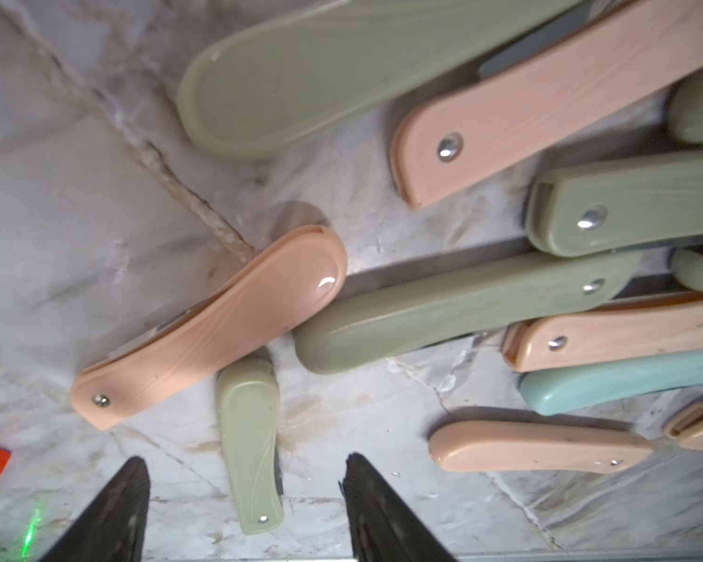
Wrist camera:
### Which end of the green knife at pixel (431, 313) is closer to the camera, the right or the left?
left

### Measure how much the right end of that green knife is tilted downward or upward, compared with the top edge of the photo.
up by 14 degrees

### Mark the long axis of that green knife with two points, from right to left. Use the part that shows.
(644, 259) and (295, 348)

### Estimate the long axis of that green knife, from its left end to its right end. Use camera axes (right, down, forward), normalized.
x=0.94, y=-0.25, z=0.25

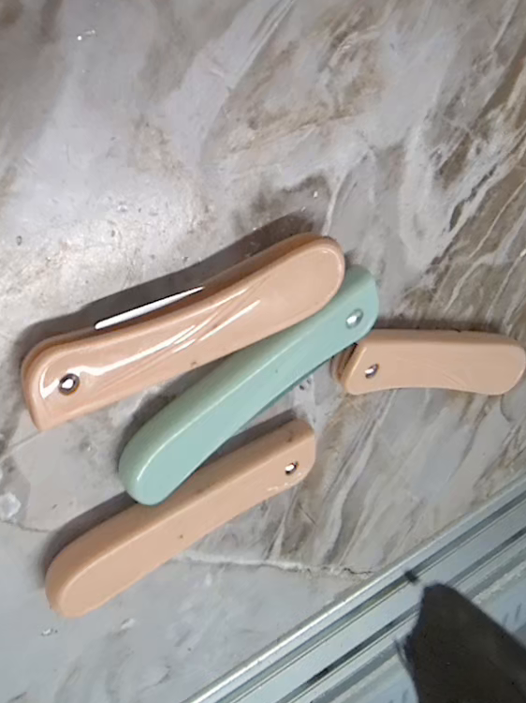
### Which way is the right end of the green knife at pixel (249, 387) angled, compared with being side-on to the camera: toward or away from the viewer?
away

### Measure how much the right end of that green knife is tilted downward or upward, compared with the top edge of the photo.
up by 36 degrees

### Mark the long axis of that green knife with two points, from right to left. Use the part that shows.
(383, 289) and (121, 481)

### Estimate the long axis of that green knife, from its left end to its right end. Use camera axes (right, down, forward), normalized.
x=0.78, y=-0.55, z=0.30

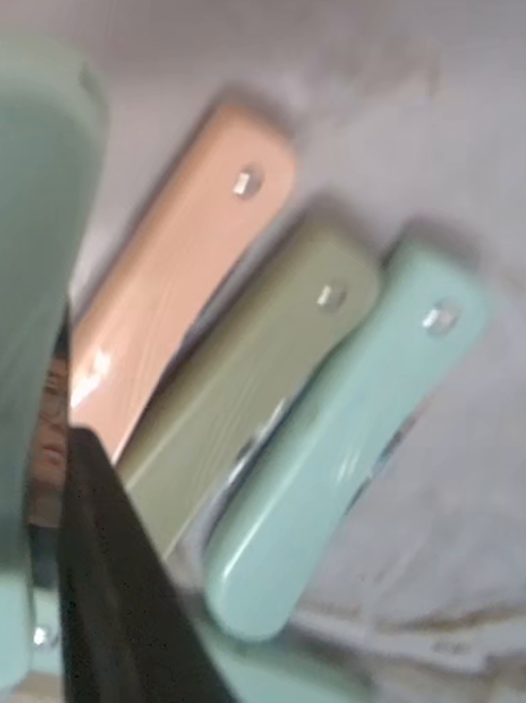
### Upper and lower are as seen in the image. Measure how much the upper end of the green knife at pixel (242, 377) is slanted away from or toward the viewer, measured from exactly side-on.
toward by 15 degrees

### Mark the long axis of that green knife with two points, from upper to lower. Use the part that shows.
(352, 241) and (129, 516)

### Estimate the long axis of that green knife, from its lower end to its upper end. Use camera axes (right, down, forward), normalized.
x=0.65, y=-0.73, z=-0.21

